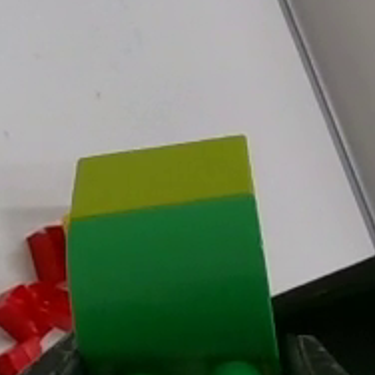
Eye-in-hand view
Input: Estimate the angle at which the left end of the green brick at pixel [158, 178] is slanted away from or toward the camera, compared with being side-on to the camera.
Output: 6 degrees away
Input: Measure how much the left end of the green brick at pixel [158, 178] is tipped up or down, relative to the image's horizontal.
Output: 8 degrees down
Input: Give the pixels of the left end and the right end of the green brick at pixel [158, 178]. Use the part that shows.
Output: [66, 190] and [250, 166]
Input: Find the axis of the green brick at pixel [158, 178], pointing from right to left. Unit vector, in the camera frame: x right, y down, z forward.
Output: [-0.99, 0.13, 0.07]
